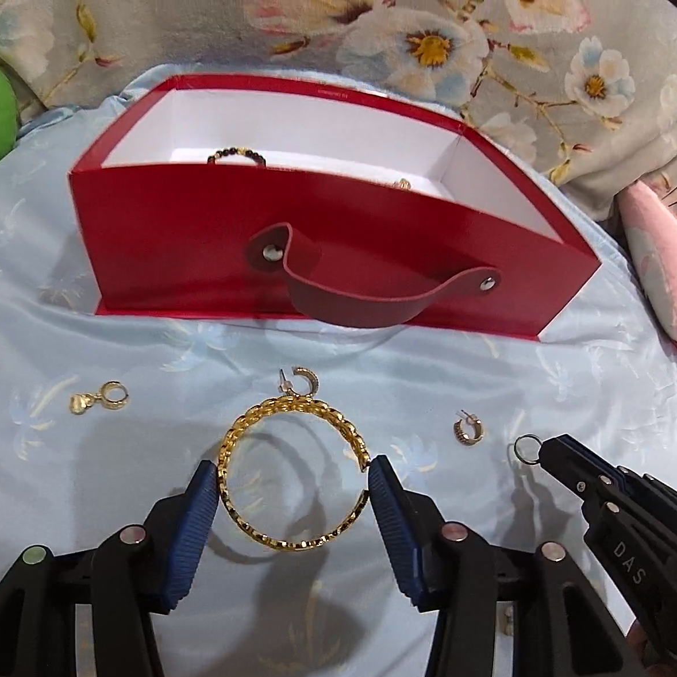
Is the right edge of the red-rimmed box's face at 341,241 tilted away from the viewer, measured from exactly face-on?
Yes
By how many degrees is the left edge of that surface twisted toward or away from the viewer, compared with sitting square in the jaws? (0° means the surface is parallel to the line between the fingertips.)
Toward by 4 deg
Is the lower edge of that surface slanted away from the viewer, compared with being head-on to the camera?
Yes
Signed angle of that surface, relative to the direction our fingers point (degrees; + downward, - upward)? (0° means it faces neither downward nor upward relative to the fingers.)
43
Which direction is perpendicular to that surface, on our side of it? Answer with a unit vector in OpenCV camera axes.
[0.14, 0.79, -0.59]
